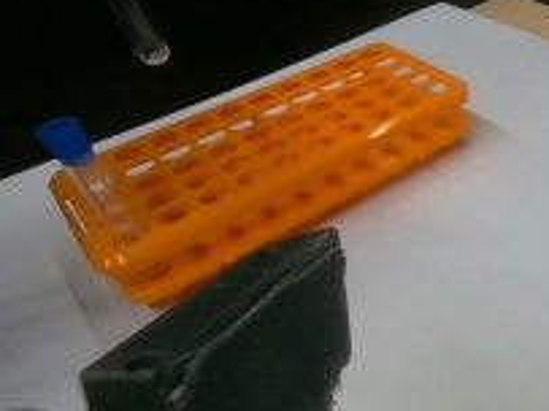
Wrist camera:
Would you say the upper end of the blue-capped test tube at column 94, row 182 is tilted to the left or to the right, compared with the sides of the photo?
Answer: Left.
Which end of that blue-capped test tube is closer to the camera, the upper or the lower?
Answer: Upper.
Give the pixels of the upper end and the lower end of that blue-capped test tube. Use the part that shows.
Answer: column 54, row 119 and column 131, row 241
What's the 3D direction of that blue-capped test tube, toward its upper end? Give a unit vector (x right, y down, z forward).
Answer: x=-0.20, y=-0.70, z=-0.69
